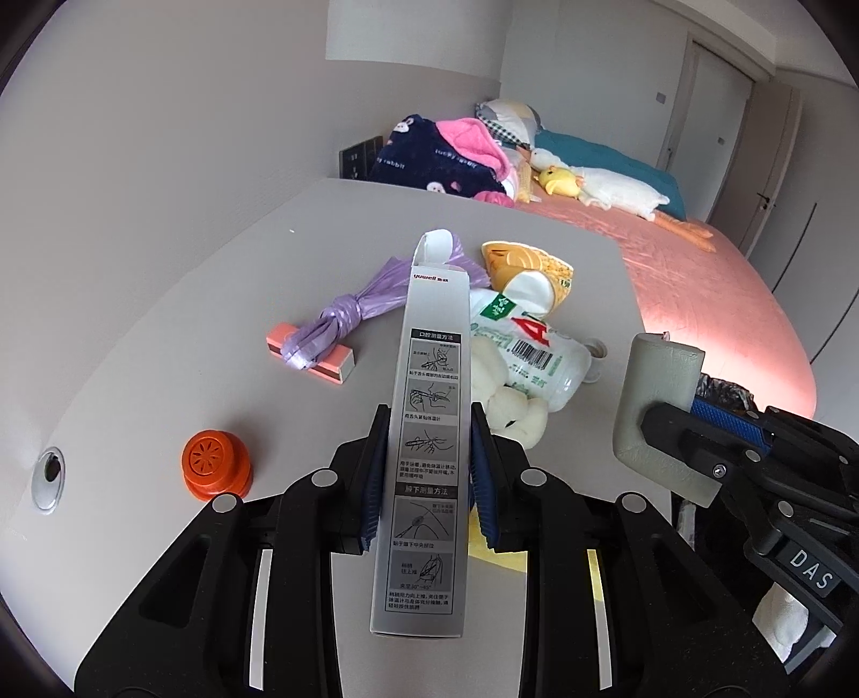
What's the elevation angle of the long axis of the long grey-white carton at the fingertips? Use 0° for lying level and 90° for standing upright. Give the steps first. Ends: upper (441, 230); lower (414, 637)
Axis, lower to upper (right, down, forward): x=0.06, y=-0.83, z=0.55
Up: x=0.08, y=-0.67, z=-0.74
Result: 9°
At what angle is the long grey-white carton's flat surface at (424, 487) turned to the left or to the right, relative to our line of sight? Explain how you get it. Normal (right, down, forward): x=0.08, y=-0.54, z=-0.84
Result: 4° right
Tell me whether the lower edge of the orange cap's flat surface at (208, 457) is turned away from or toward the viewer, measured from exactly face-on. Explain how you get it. Normal (right, down, forward): x=0.10, y=-0.68, z=-0.73
Result: Toward
